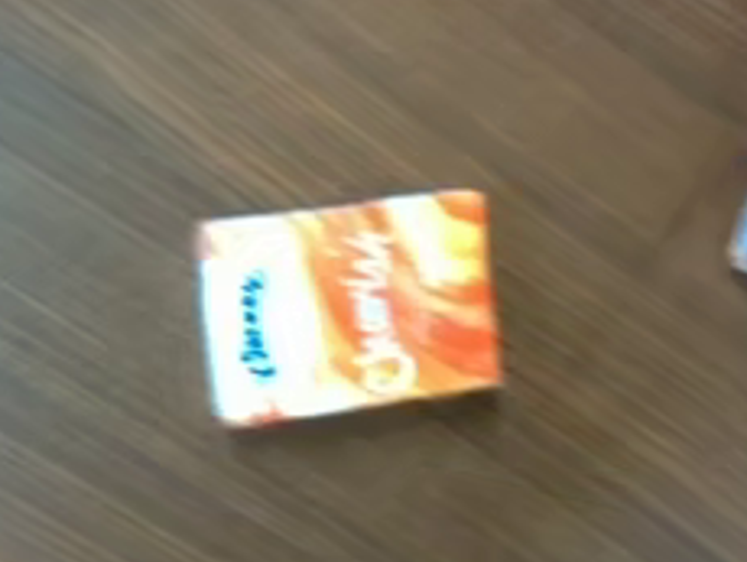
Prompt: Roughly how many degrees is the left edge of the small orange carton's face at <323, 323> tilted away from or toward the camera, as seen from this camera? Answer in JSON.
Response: {"direction": "toward", "degrees": 7}

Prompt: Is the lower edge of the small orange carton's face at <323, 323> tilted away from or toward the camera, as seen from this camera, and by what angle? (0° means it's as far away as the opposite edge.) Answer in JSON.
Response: {"direction": "toward", "degrees": 2}

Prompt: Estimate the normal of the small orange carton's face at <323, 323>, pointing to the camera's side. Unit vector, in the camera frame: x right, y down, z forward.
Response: (0.17, -0.07, -0.98)

